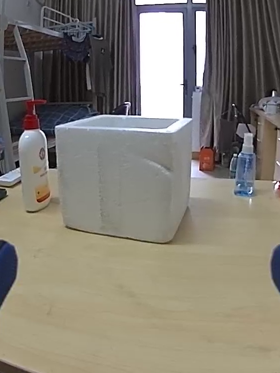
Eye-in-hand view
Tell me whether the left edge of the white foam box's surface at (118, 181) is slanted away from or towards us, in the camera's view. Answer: Away
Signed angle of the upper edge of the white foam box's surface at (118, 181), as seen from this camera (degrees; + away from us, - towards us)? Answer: -18
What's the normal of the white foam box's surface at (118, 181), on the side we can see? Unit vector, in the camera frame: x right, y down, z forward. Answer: x=-0.29, y=0.31, z=-0.91
